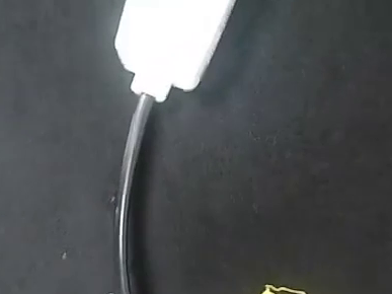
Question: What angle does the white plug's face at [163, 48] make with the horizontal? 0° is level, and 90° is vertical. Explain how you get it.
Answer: Normal (right, down, forward): (0.00, -0.16, -0.99)
Up: (0.05, -0.23, -0.97)
Result: 5 degrees

